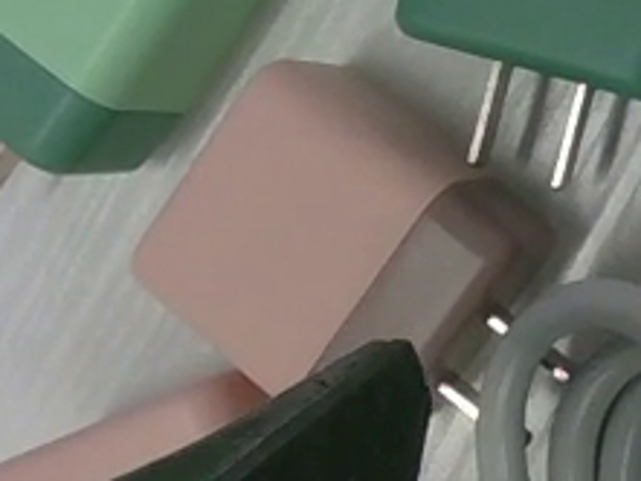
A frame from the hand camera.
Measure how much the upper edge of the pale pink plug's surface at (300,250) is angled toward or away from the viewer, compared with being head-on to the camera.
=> 4 degrees toward.
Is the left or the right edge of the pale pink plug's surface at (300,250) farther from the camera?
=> Left.
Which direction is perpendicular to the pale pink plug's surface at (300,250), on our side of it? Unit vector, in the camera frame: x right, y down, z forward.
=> [-0.46, 0.06, -0.89]
